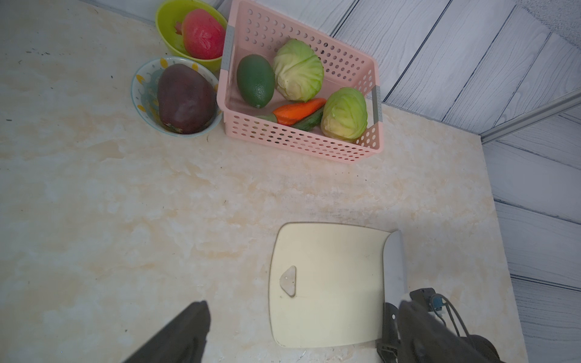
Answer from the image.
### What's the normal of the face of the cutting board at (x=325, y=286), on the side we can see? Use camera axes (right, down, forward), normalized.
[0.35, -0.25, -0.90]

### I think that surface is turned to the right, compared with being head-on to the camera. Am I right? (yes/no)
Yes.

